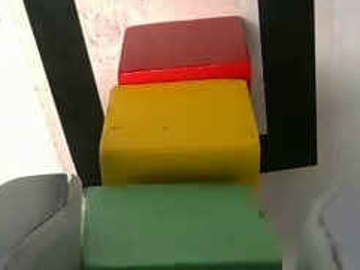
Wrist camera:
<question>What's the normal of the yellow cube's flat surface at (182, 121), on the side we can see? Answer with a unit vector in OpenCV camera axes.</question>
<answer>[-0.04, -0.87, -0.49]</answer>
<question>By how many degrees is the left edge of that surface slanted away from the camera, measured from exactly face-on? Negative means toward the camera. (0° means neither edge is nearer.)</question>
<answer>5</answer>
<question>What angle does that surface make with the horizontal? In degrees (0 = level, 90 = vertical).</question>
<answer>90°</answer>
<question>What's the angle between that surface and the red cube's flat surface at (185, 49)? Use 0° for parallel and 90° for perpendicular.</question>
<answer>2°</answer>
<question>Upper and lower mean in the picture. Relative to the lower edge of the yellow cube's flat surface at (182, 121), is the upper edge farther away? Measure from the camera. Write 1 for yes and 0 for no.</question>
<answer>1</answer>
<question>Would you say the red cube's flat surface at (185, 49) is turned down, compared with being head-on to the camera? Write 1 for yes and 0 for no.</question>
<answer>0</answer>
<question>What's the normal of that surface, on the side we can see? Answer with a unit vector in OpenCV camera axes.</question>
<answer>[-0.05, -0.85, -0.52]</answer>
